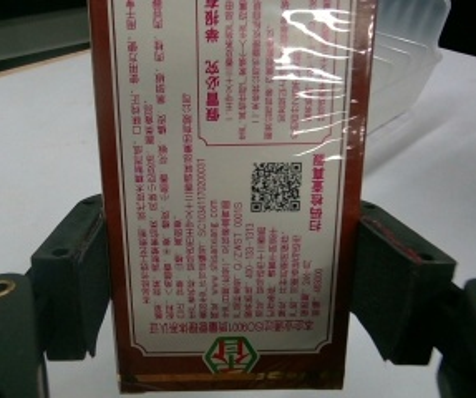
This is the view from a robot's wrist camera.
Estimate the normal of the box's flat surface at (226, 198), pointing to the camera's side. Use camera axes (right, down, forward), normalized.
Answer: [0.12, 0.18, -0.98]
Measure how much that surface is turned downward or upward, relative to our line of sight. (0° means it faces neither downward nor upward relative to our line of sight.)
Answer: 11 degrees downward
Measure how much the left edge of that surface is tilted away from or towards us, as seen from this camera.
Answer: 5 degrees towards us
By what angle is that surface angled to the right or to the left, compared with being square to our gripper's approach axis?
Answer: 1 degree to the left
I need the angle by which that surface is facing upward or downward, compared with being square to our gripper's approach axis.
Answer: 8 degrees upward
